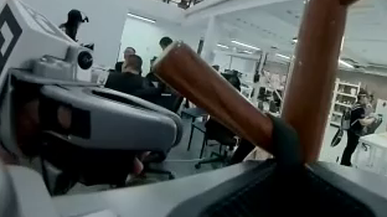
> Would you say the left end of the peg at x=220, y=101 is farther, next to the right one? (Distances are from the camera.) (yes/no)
No
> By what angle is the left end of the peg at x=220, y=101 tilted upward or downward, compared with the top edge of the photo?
37 deg upward
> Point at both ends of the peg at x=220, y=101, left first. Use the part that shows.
x=162, y=53 and x=279, y=143
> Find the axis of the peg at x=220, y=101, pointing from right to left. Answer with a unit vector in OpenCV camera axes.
[-0.78, -0.56, -0.28]
